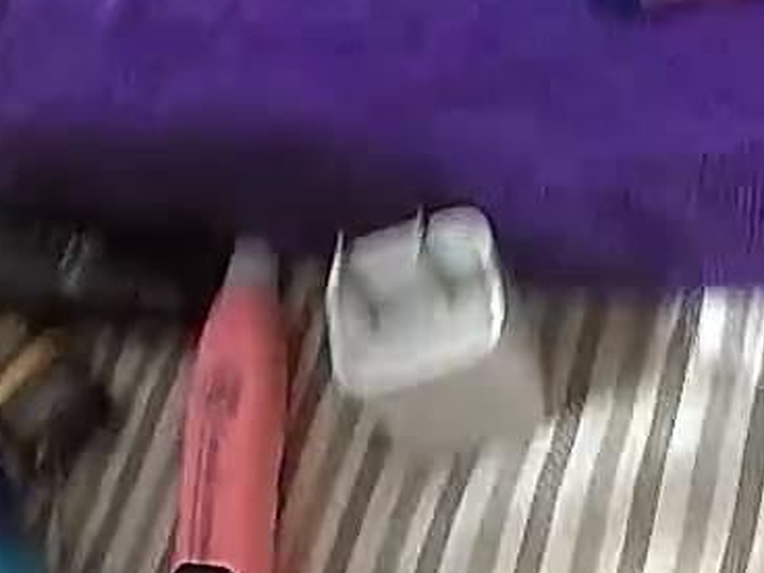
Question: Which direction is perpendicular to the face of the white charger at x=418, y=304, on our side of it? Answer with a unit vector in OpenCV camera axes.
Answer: x=-0.34, y=-0.50, z=-0.80

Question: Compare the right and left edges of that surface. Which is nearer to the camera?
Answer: the right edge

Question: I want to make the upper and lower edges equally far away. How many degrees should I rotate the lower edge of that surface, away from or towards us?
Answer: turn it 31 degrees away from us

